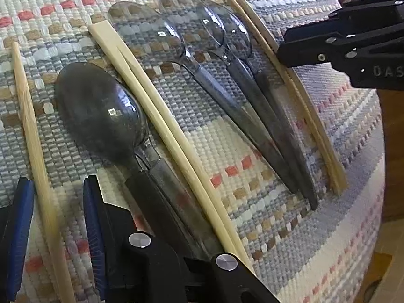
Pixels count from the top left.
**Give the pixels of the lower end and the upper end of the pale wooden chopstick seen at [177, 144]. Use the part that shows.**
[245, 272] and [95, 22]

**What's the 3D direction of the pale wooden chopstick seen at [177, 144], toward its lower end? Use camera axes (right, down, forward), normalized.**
(0.52, 0.84, 0.14)

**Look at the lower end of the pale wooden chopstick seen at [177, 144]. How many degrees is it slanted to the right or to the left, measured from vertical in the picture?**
Right by 31 degrees.

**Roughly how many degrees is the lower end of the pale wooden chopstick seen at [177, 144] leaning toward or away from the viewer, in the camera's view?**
Away by 6 degrees.

